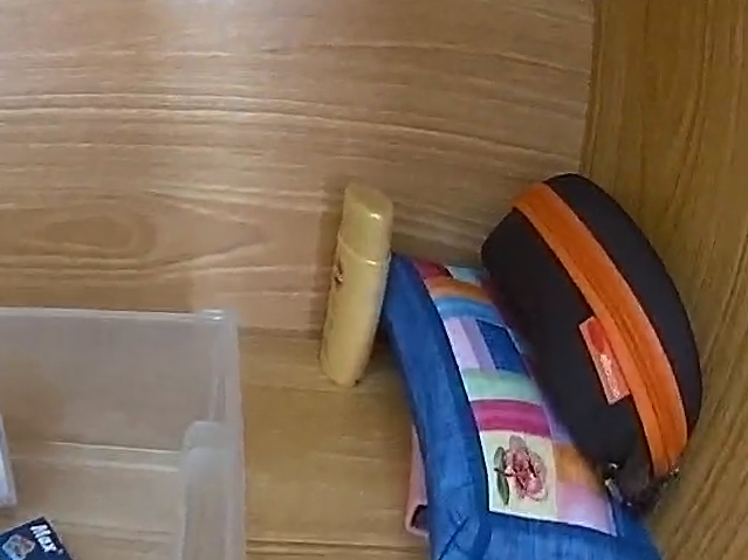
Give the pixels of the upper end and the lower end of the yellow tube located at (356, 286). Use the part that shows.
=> (369, 186) and (338, 386)
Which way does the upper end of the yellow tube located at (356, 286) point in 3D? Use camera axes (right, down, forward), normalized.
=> (0.18, -0.87, -0.45)
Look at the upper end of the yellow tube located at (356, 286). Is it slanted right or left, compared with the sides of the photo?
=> right
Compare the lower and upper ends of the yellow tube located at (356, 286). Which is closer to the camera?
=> the upper end
